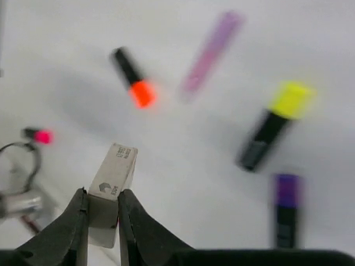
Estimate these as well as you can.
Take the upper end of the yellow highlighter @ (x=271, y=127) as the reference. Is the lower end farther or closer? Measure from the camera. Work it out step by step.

Ends: lower (x=243, y=167); upper (x=303, y=83)
Axis, upper to lower (right, down, forward): [-0.44, 0.83, 0.36]
Result: Farther

